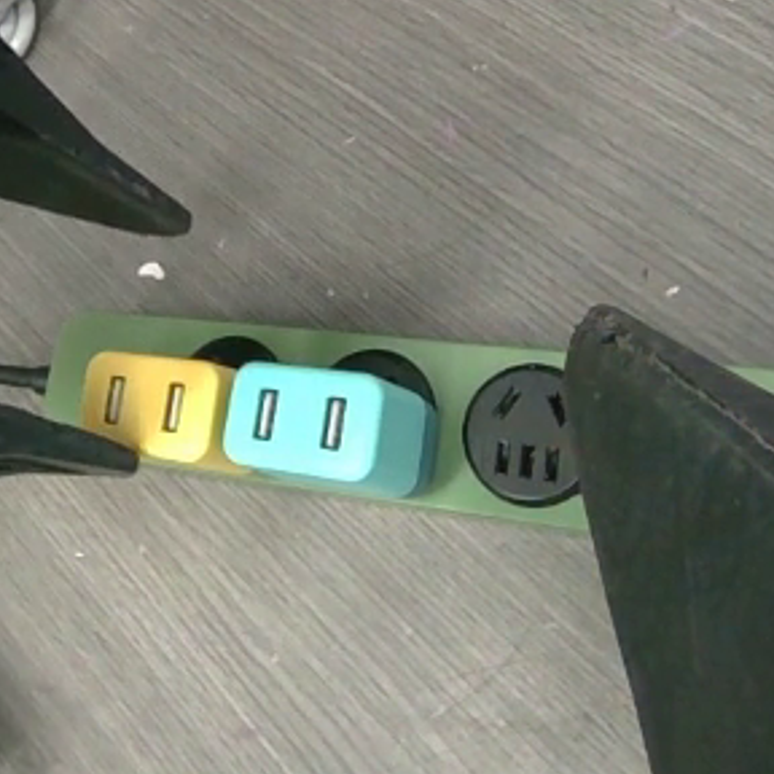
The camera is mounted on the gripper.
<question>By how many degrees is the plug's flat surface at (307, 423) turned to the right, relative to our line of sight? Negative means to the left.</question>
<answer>-23</answer>
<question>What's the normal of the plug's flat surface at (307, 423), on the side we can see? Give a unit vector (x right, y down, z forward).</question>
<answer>[-0.33, -0.12, -0.94]</answer>
